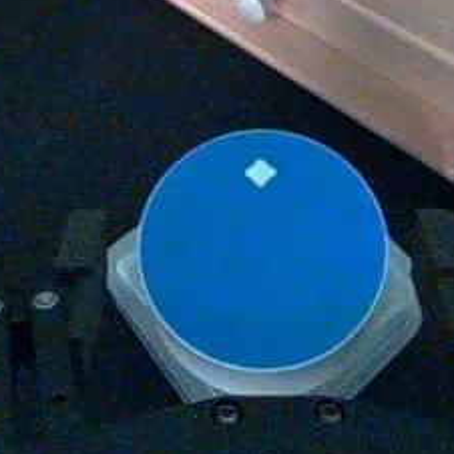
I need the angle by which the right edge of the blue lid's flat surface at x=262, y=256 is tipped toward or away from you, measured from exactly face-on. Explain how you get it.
Normal (right, down, forward): [-0.08, -0.37, -0.93]
Result: Toward by 2°.
